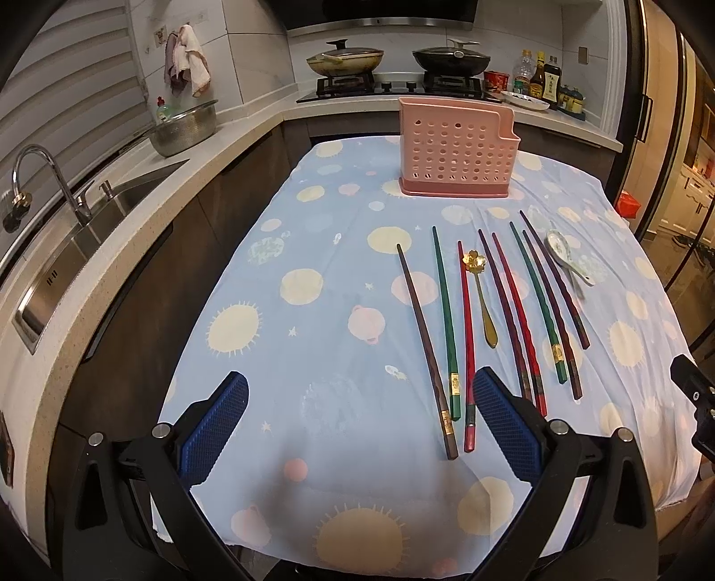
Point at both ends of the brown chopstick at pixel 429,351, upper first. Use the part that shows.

397,244 and 454,459

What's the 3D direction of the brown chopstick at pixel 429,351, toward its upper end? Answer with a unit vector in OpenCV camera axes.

(-0.10, -0.75, 0.66)

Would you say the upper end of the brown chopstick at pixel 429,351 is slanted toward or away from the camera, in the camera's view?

away from the camera

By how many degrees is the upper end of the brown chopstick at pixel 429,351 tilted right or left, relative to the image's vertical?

15 degrees left

